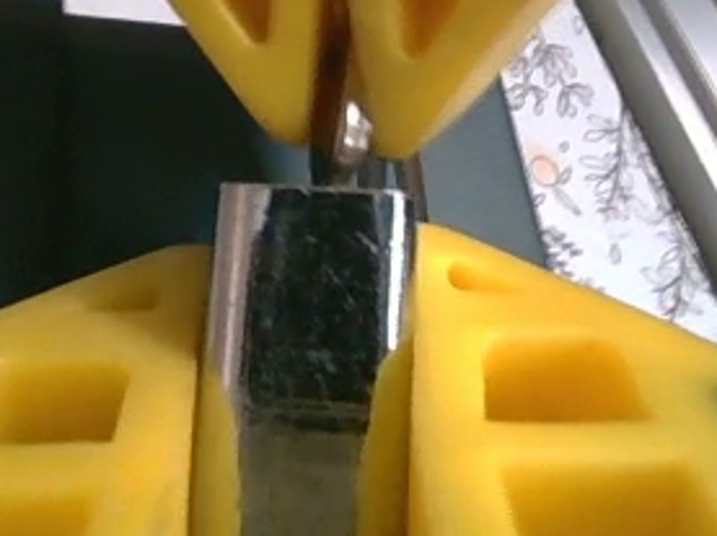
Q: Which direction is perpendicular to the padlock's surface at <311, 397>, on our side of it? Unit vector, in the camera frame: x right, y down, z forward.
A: (-0.02, 0.16, -0.99)
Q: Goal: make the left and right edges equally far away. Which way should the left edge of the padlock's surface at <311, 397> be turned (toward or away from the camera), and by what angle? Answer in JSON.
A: {"turn": "toward", "degrees": 4}
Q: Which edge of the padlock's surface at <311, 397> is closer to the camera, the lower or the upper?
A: upper
